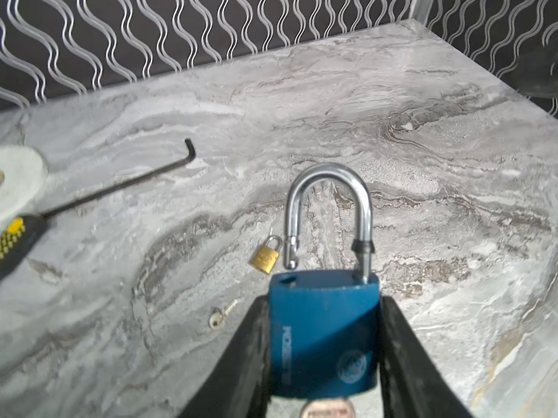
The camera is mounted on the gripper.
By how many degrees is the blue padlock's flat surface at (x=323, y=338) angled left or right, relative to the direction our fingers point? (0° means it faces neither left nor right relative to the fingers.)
Right by 3°.
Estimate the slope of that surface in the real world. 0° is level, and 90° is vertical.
35°.
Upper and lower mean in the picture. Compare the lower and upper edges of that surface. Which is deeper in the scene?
Lower.
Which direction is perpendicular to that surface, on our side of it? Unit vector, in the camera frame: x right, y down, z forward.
[-0.12, 0.08, -0.99]
